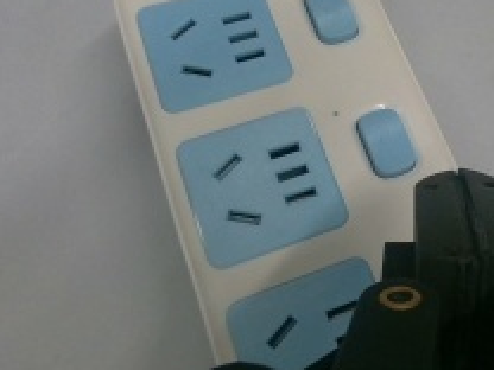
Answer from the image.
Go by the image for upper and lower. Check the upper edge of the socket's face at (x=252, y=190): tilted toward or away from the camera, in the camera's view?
away from the camera

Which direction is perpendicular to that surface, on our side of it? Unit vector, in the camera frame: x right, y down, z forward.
x=-0.15, y=-0.31, z=-0.94

